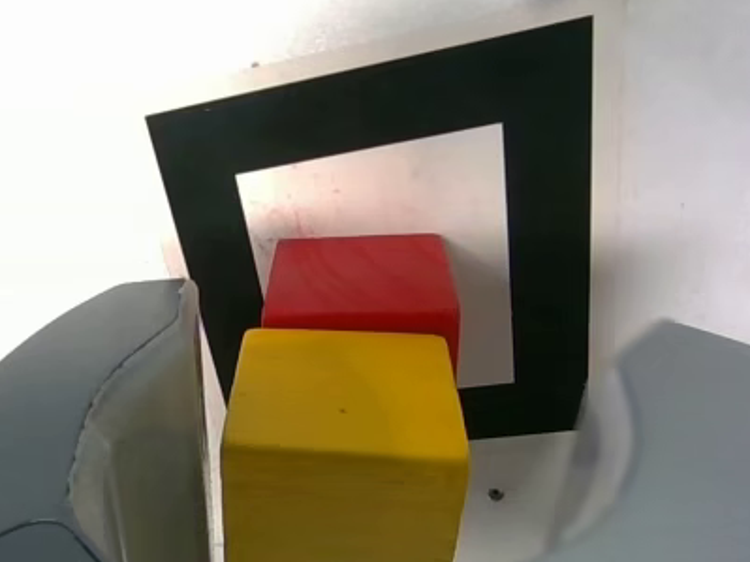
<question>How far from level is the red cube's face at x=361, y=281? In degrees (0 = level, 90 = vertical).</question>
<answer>88 degrees</answer>
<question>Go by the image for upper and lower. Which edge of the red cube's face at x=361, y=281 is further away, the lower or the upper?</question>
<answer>Upper</answer>
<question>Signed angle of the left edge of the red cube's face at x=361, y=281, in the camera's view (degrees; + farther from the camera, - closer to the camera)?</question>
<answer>1</answer>
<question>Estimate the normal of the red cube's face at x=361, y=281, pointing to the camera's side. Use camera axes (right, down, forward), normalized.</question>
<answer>(0.00, -0.88, -0.48)</answer>
